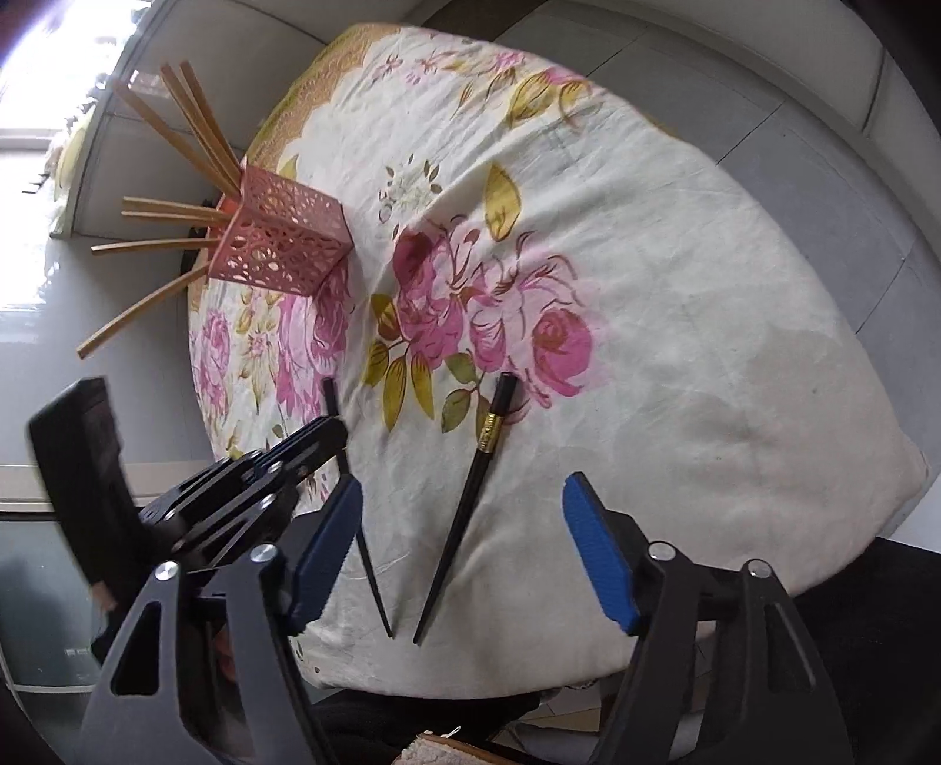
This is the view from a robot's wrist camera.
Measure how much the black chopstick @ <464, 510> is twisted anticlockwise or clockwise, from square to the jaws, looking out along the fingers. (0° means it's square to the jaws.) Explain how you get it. Ends: upper <510, 373>; lower <414, 643>
Axis, lower to upper (right, down, forward): (0.29, -0.94, -0.17)
Fingers: (-0.02, -0.24, 0.97)
Result: 16° clockwise
